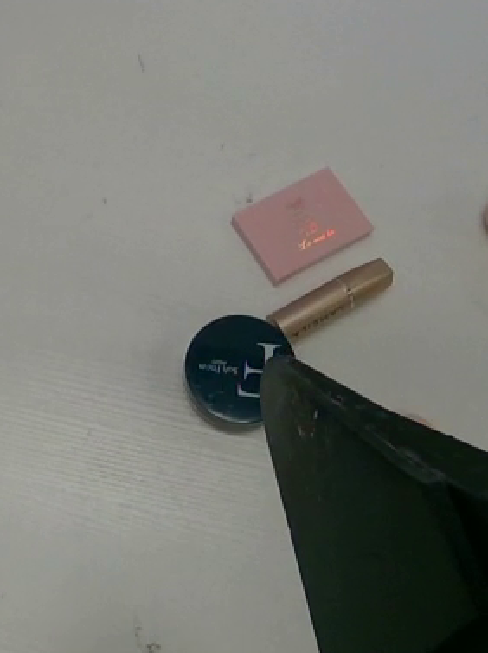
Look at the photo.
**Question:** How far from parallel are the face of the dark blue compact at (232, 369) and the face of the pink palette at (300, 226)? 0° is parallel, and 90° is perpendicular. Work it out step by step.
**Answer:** Normal (right, down, forward): (0.13, -0.29, -0.95)
Other normal: (0.14, -0.30, -0.94)
Result: 1 degree

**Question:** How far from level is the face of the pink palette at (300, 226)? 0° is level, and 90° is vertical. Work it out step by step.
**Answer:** Normal (right, down, forward): (0.14, -0.30, -0.94)
Up: (0.14, -0.32, -0.94)
Result: 1 degree

